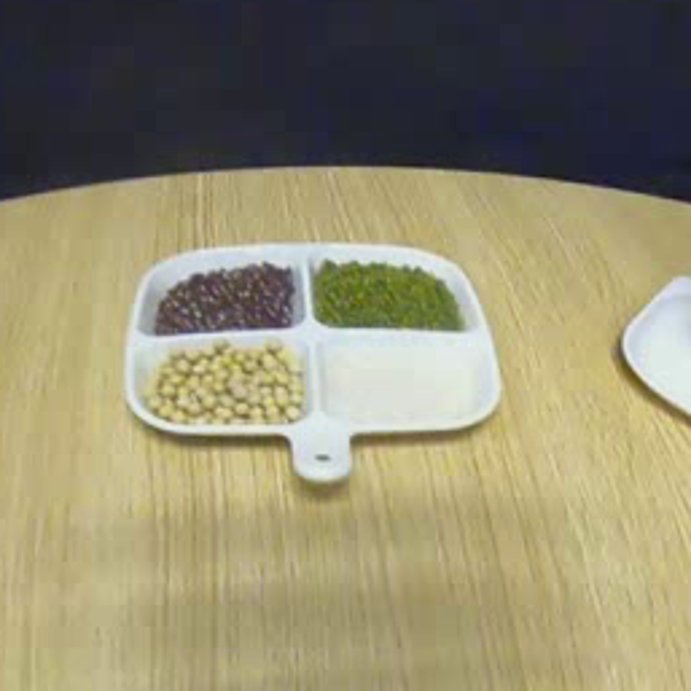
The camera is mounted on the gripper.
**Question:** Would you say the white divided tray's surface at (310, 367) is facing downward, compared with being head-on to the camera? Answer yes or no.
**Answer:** No

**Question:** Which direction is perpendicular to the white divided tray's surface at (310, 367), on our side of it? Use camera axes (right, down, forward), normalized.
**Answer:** x=0.01, y=-0.74, z=-0.67

